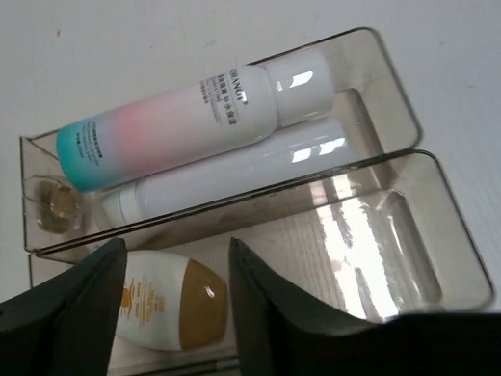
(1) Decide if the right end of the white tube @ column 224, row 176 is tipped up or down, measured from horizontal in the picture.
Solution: Up.
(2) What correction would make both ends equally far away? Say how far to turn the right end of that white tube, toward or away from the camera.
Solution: Turn it away from the camera by 6°.
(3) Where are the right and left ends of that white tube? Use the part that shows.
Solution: column 350, row 137 and column 105, row 213
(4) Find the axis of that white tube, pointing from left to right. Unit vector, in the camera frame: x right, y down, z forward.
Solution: [0.96, -0.29, -0.04]
